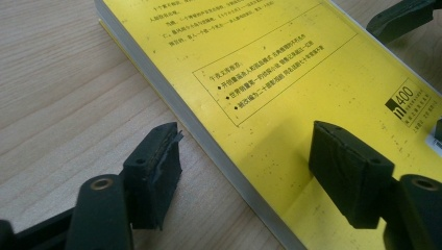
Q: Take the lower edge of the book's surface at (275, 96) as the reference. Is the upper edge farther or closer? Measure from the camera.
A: Farther
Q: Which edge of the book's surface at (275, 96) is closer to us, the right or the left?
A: Left
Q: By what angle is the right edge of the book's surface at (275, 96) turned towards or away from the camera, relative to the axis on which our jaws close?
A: 15 degrees away
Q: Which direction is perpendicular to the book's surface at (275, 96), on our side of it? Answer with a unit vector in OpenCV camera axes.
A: [0.26, -0.39, -0.88]
